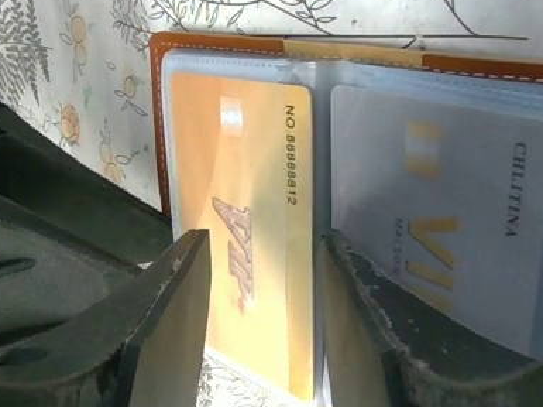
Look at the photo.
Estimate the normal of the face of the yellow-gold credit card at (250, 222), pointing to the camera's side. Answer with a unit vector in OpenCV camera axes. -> (-0.69, 0.25, -0.68)
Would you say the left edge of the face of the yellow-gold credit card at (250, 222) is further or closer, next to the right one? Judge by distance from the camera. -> further
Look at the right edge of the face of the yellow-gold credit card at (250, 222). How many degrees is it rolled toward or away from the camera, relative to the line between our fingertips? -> toward by 44°
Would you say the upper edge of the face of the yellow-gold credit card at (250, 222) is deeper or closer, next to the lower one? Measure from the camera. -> closer
